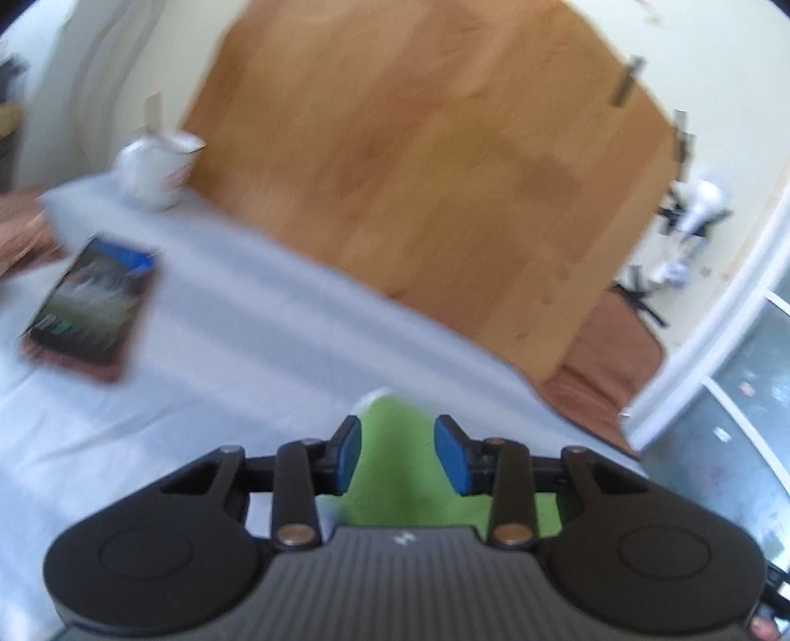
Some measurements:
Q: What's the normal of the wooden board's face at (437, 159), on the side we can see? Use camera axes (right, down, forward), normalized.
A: [0.08, 0.51, -0.85]
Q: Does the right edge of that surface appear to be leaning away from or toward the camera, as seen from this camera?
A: away from the camera
